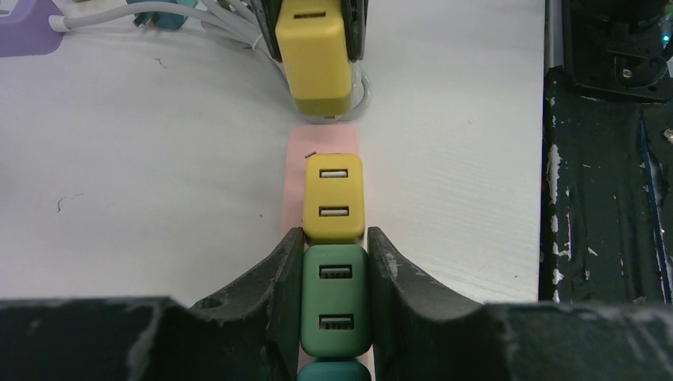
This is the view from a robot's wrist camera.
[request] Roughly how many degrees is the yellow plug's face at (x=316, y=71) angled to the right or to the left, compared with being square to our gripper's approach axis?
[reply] left by 2 degrees
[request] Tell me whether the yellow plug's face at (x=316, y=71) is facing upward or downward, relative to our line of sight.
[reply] down
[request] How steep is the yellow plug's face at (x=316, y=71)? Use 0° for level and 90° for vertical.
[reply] 86 degrees
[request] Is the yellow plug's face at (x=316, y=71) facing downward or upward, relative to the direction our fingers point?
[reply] down
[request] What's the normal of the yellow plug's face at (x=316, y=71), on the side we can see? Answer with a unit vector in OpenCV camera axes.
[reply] (-0.04, 0.86, -0.51)
